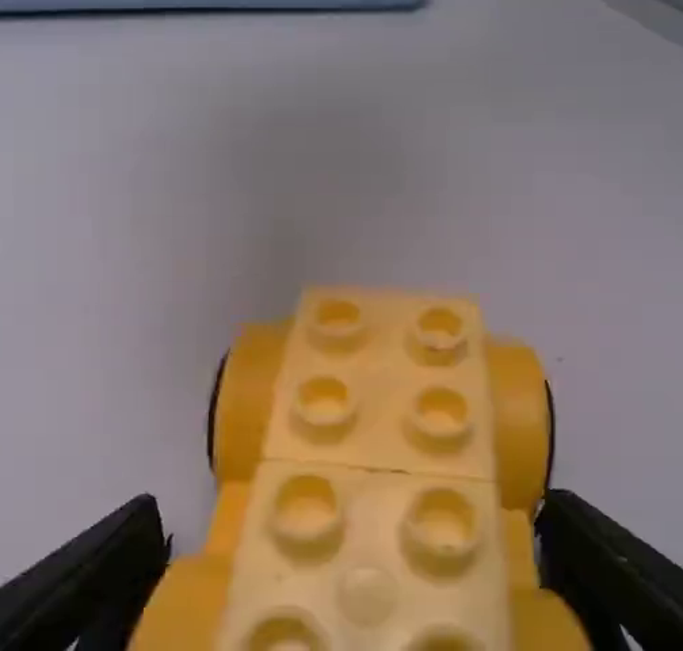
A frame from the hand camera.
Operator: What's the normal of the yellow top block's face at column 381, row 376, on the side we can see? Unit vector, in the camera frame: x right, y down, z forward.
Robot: [-0.02, -0.69, -0.73]
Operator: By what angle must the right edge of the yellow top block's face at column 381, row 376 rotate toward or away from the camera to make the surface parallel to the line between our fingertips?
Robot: 0 degrees
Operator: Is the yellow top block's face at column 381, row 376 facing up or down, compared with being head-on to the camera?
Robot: Up
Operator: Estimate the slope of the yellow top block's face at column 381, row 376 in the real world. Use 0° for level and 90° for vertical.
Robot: 2 degrees
